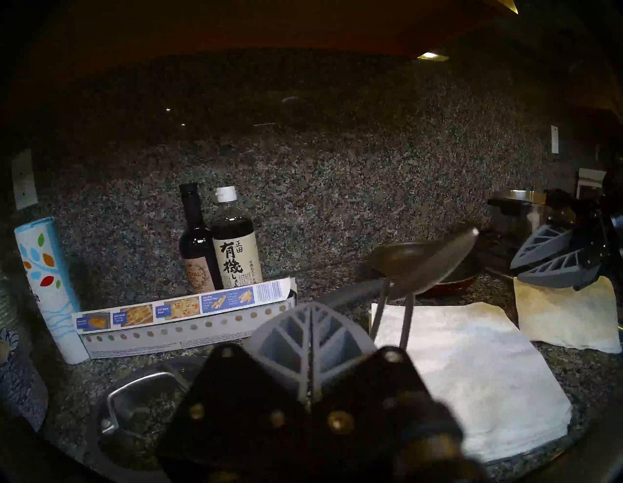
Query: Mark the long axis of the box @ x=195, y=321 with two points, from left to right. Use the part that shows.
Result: x=75, y=342 and x=299, y=296
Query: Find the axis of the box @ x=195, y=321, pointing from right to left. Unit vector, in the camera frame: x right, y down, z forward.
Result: x=-0.96, y=0.20, z=-0.19
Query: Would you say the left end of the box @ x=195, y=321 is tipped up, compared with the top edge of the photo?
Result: no
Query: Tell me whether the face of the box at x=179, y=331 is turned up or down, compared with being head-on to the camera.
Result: down
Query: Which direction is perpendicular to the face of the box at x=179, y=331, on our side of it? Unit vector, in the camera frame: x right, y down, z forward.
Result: x=0.25, y=0.36, z=-0.90
